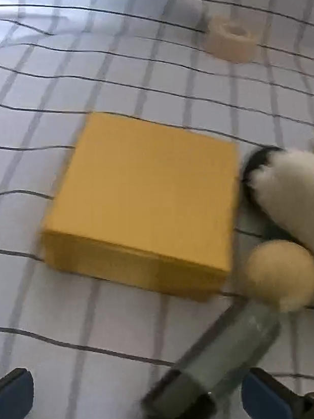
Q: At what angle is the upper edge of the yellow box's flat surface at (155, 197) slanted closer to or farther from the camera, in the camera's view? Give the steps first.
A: Normal (right, down, forward): [0.16, -0.56, -0.81]
Result: farther by 37 degrees
